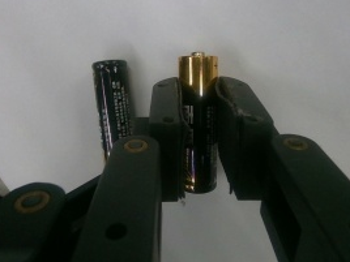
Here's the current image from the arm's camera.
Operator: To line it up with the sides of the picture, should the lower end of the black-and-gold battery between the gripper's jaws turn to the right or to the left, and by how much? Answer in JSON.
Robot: {"turn": "left", "degrees": 3}
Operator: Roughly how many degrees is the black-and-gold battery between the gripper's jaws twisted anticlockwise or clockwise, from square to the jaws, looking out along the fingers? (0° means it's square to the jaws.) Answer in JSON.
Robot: {"direction": "anticlockwise", "degrees": 3}
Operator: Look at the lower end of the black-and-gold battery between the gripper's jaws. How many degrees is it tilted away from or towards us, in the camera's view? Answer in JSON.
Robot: {"direction": "away", "degrees": 8}
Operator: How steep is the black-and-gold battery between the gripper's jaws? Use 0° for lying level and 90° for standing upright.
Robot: 0°
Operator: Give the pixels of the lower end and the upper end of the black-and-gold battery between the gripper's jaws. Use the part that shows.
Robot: (x=203, y=192) and (x=196, y=52)
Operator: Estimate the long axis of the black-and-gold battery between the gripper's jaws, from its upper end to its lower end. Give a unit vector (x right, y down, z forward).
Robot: x=0.05, y=0.99, z=0.16
